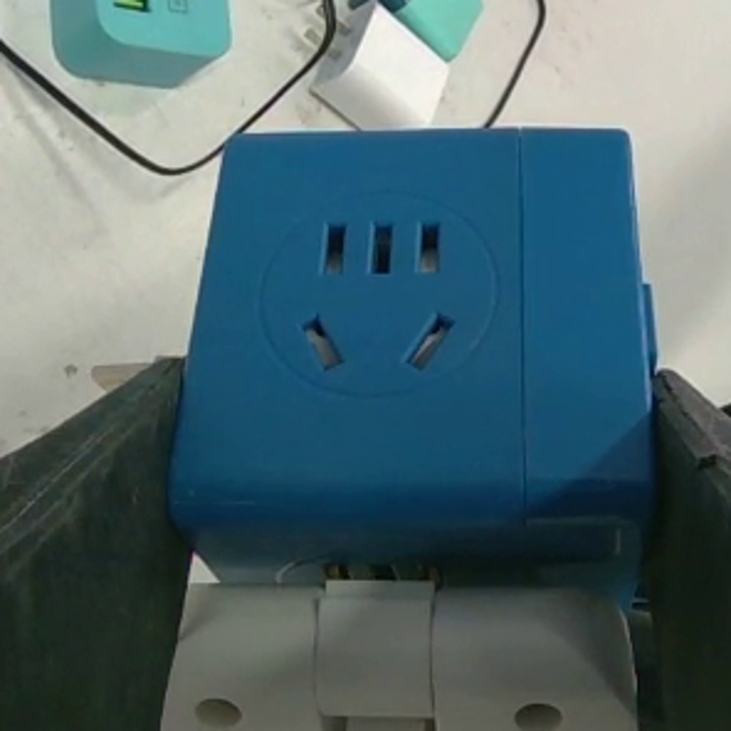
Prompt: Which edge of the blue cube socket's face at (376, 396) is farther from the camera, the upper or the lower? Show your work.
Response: Normal (right, down, forward): (-0.12, -0.42, -0.90)
Result: The upper edge.

